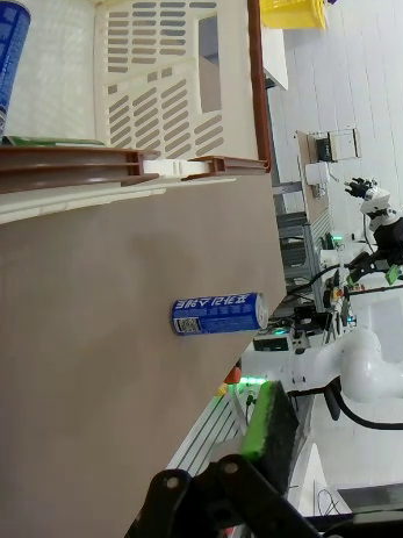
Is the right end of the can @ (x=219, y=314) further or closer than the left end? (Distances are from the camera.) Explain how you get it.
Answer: Ends: right (x=267, y=310); left (x=172, y=318)
Axis, left to right (right, down, forward): (0.91, -0.11, -0.41)
Result: Closer.
